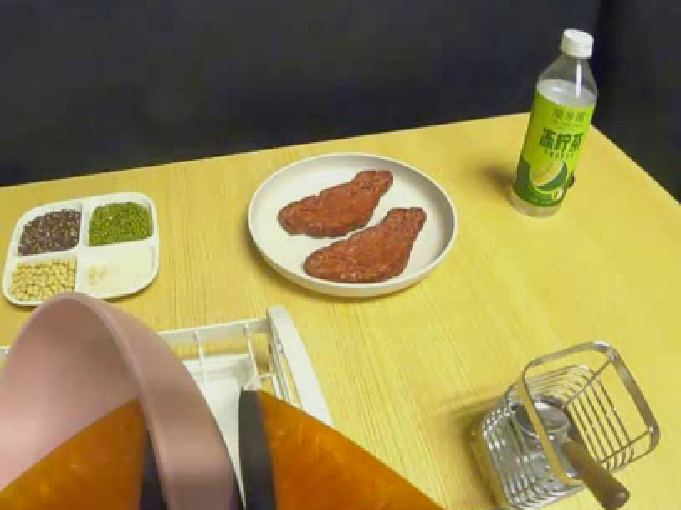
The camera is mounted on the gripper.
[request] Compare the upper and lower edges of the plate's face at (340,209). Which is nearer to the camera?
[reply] the lower edge
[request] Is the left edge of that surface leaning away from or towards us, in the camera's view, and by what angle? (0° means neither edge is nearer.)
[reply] 4° towards us
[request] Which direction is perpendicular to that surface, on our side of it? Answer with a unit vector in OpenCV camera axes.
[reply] [0.06, -0.66, -0.75]
